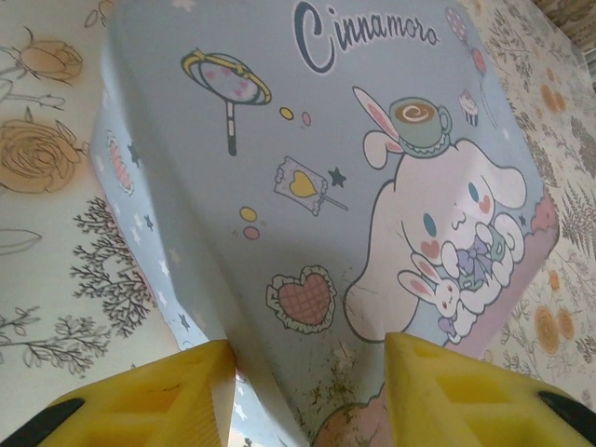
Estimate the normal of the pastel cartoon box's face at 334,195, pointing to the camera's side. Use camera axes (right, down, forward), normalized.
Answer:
[0.50, -0.20, -0.84]
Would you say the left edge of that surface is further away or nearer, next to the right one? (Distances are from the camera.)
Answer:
Nearer
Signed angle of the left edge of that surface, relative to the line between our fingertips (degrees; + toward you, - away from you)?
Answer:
32
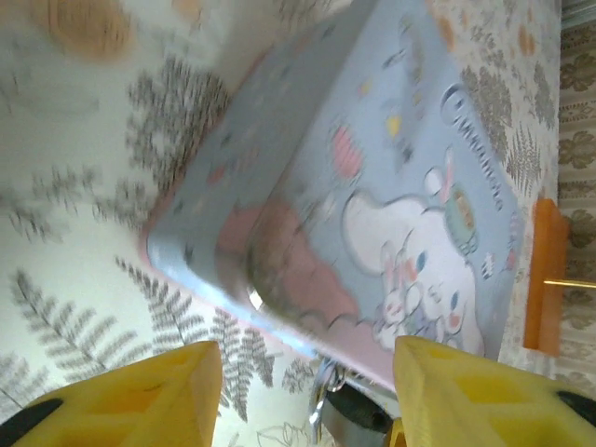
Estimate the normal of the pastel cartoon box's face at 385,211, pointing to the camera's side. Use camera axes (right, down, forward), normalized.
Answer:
[0.66, 0.03, -0.75]
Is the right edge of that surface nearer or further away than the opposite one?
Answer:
Further away
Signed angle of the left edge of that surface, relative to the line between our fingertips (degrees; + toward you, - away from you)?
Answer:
42
